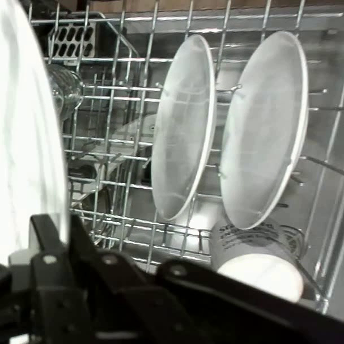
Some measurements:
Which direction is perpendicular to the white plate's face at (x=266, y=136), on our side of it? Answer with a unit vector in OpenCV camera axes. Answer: [-0.97, -0.12, -0.21]
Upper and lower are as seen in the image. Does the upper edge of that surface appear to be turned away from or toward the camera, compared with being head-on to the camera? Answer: away
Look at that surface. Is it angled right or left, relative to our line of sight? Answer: left
